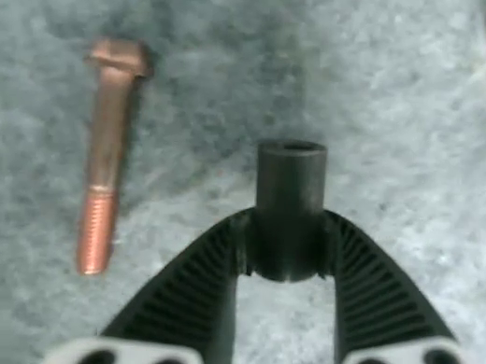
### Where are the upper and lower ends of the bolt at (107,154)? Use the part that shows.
(123,39) and (90,274)

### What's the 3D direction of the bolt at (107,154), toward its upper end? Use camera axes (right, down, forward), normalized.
x=0.15, y=-0.97, z=-0.19

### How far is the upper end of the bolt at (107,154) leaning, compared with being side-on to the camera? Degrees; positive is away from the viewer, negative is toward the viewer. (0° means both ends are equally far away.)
-10

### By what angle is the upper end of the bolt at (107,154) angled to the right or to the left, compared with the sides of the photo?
8° right

